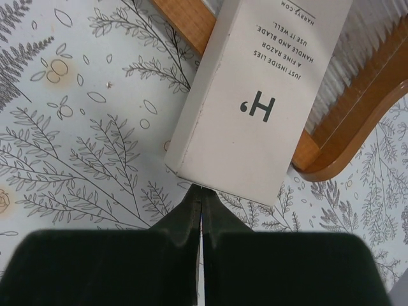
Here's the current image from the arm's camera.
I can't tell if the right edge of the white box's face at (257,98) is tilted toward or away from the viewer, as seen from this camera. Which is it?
away
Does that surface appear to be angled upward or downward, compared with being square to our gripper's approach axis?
up
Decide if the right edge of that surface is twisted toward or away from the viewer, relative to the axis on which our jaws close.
away
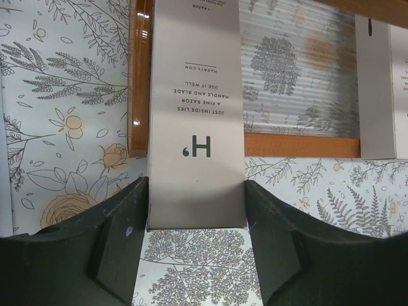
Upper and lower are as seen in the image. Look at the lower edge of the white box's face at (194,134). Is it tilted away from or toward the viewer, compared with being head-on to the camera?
toward
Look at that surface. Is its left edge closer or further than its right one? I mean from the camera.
closer
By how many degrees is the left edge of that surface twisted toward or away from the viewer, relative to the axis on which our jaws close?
toward by 16°
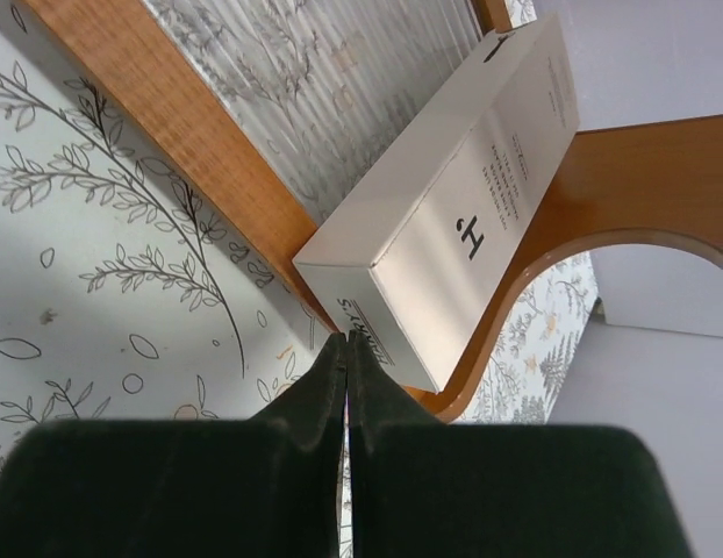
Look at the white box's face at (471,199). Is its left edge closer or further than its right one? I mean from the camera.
closer
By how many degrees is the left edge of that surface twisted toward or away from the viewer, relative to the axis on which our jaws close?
toward by 45°
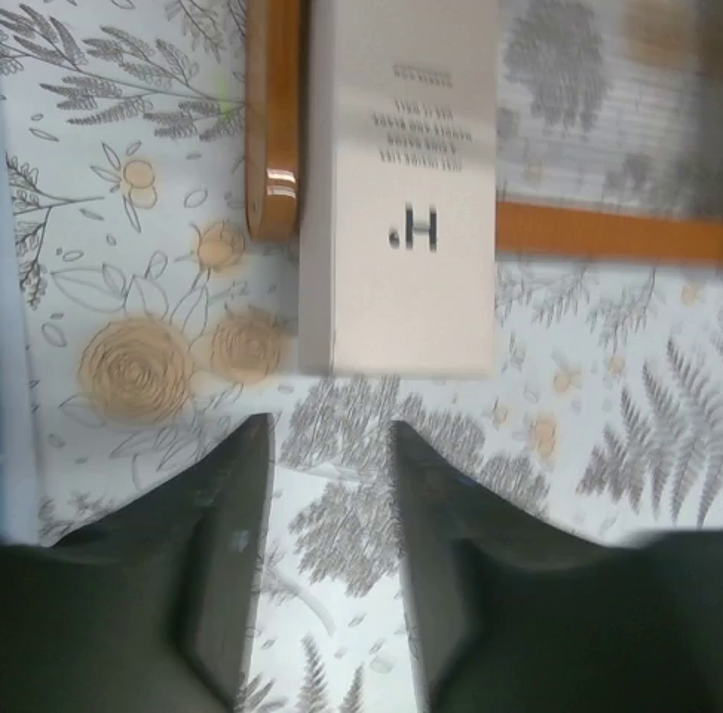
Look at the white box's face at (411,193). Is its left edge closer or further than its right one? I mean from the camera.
closer
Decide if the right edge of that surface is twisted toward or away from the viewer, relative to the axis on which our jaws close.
away
